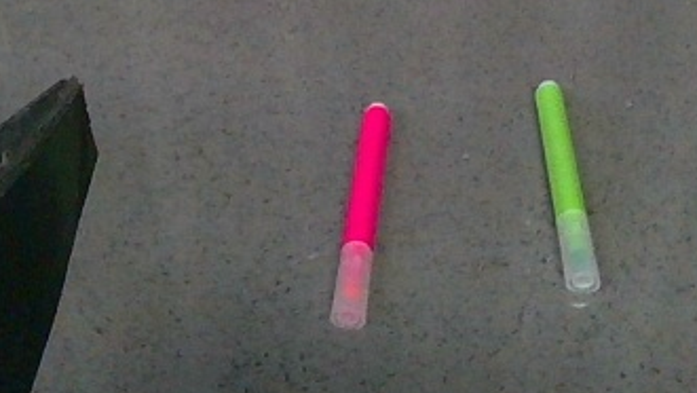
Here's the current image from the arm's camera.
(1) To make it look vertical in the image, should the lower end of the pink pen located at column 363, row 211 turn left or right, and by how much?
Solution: Turn it right by 9°
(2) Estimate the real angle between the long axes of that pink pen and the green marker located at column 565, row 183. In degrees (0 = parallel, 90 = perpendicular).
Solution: 4°
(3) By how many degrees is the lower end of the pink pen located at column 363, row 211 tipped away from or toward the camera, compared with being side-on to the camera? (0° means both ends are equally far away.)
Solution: Toward by 38°
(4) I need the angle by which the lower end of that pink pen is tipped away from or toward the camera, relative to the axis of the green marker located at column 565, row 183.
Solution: Away by 3°
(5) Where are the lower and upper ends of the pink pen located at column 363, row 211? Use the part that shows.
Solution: column 345, row 328 and column 379, row 102
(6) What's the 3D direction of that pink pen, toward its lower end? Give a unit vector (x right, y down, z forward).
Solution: x=-0.14, y=0.77, z=-0.62
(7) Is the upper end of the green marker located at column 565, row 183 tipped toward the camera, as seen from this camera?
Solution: No
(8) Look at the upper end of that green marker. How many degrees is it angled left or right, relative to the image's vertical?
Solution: Left by 11°
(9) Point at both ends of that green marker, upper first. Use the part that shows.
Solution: column 546, row 81 and column 585, row 293
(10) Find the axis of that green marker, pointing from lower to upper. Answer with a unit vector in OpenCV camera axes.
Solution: x=0.07, y=-0.75, z=0.65
